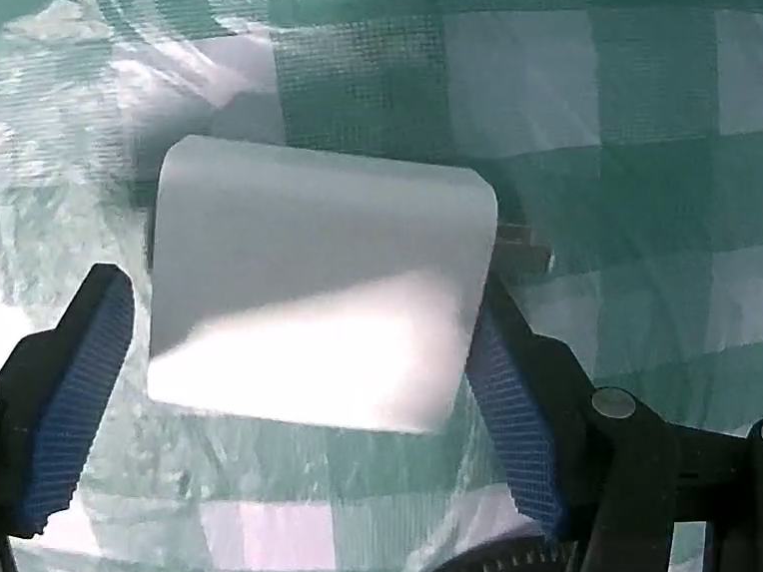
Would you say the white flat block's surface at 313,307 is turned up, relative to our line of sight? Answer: no
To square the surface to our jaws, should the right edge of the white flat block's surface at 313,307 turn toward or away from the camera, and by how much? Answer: turn it 4 degrees away from the camera
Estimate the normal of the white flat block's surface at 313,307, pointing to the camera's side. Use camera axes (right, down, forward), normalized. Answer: x=0.07, y=0.36, z=-0.93
